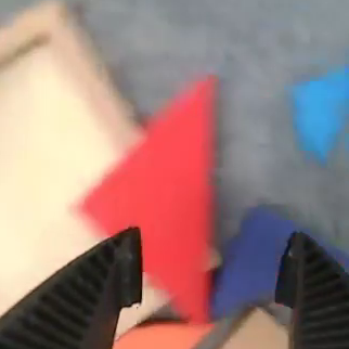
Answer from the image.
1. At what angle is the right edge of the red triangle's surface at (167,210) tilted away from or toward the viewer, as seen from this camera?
7 degrees away
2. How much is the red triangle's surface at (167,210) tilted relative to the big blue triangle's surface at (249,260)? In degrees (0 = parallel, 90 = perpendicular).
3 degrees
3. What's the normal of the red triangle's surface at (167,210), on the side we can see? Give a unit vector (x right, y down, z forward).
x=0.13, y=0.01, z=-0.99
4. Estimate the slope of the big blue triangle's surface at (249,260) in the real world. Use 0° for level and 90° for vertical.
4 degrees
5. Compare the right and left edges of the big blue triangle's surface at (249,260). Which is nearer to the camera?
left
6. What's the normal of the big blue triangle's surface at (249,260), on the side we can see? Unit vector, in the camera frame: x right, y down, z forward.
x=0.08, y=-0.01, z=-1.00
